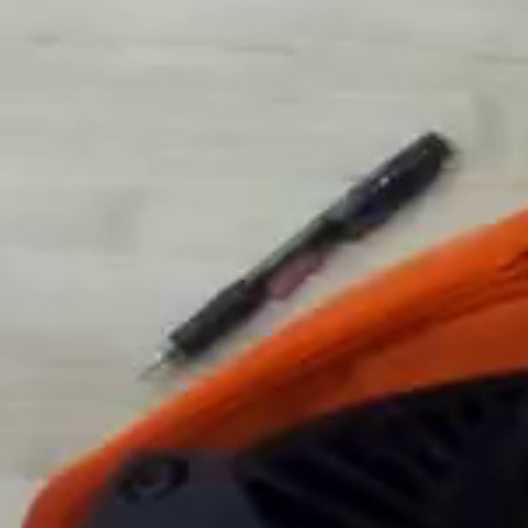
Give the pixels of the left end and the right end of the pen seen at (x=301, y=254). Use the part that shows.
(x=144, y=375) and (x=447, y=142)
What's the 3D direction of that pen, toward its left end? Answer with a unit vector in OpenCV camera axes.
[-0.76, 0.64, 0.01]
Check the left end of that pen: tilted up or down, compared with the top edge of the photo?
down
